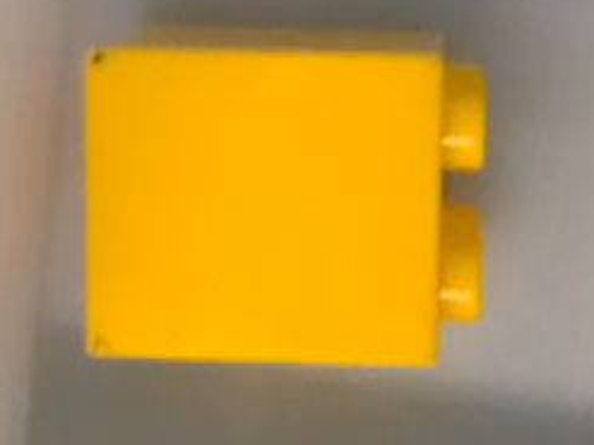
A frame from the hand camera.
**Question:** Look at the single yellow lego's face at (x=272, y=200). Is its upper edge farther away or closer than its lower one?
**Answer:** Closer.

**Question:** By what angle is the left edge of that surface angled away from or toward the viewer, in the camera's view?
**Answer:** Away from the viewer by 4°.

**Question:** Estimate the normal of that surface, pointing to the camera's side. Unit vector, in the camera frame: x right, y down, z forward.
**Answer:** (-0.06, 0.18, -0.98)

